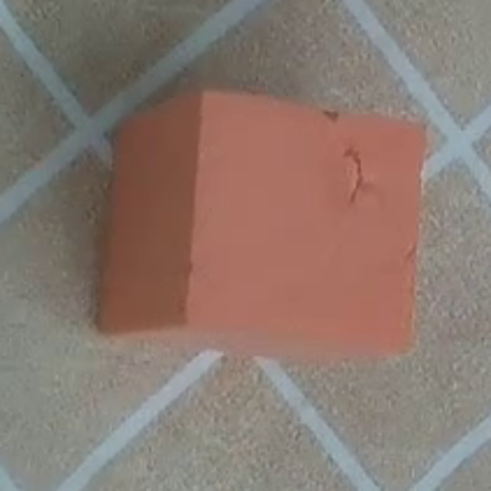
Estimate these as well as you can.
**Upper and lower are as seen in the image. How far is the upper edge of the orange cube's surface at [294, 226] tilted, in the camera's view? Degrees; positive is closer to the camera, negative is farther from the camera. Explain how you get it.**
Normal (right, down, forward): x=0.45, y=-0.09, z=-0.89
Result: -7

